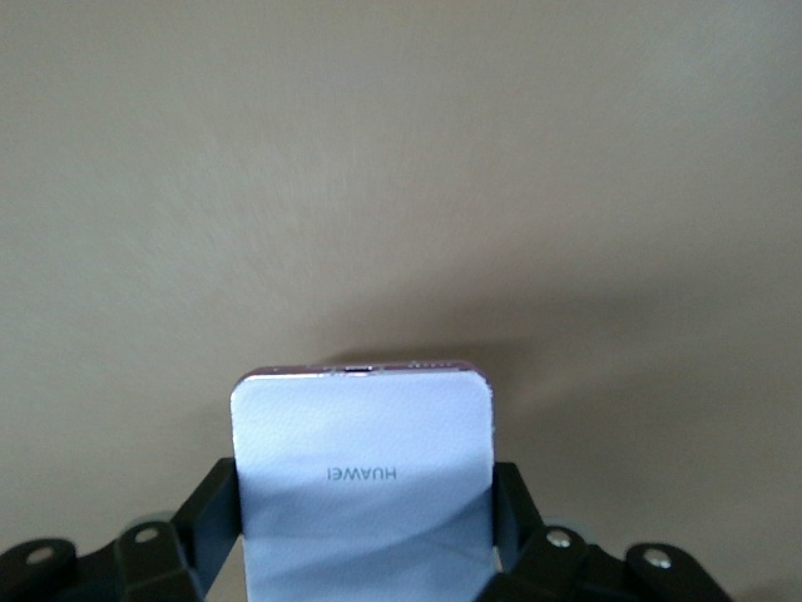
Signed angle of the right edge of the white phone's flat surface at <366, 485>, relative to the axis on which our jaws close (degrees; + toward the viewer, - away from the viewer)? 1
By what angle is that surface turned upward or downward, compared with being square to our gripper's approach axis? Up by 5 degrees
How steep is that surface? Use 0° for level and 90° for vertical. 2 degrees
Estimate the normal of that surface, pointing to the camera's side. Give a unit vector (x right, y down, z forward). x=-0.02, y=0.03, z=-1.00
